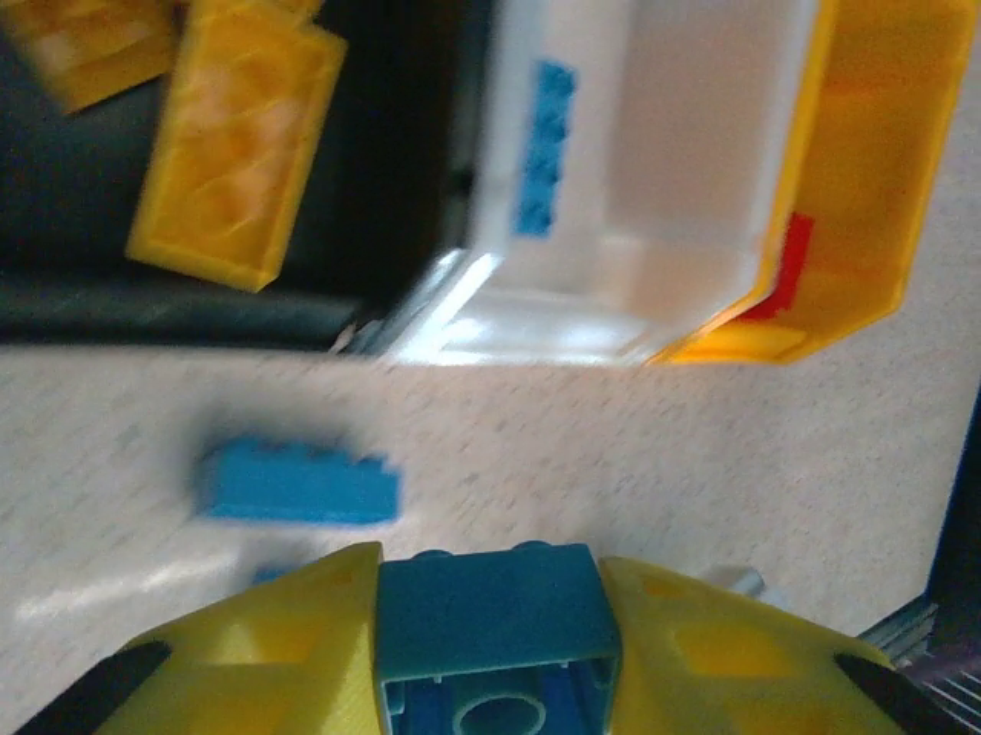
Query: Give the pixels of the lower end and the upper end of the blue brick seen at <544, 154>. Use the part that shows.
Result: <532, 236> and <558, 64>
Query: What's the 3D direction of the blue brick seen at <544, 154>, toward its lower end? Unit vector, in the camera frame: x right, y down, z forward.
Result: [-0.14, 0.98, 0.15]
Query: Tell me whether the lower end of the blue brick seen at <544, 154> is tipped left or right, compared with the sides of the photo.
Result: left
